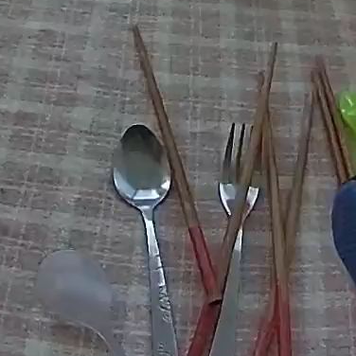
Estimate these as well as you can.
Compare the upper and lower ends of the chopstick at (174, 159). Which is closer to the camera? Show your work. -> Ends: lower (212, 293); upper (134, 24)
Axis, upper to lower (right, down, forward): (0.24, 0.81, -0.54)
Result: The lower end.
